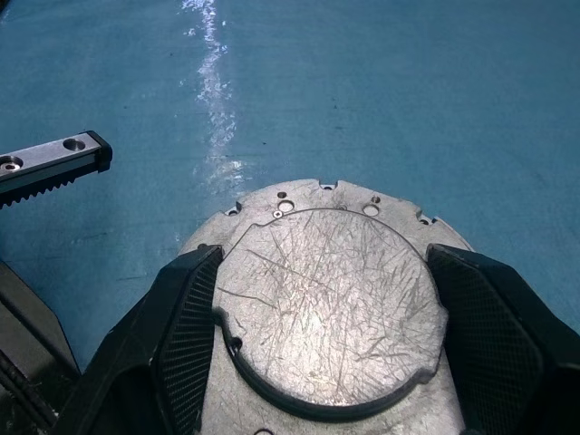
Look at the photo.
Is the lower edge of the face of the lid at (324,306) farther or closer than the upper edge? closer
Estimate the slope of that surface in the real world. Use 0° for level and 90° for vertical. 7 degrees
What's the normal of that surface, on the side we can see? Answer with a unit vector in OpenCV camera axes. [-0.02, -0.63, -0.77]
